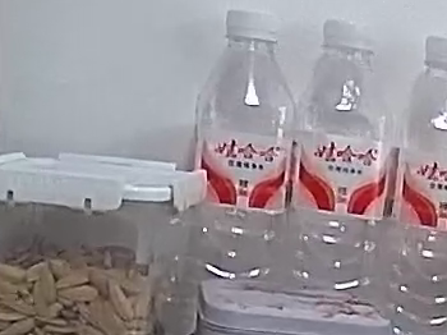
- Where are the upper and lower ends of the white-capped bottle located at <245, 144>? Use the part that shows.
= <248, 10> and <239, 278>
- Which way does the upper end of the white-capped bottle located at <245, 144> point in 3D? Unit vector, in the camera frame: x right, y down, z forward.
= (0.05, -0.97, 0.25)
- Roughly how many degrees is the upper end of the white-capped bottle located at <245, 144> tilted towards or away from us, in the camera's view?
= Away by 16 degrees
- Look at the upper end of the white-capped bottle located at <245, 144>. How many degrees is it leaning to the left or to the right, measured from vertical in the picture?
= Right by 2 degrees
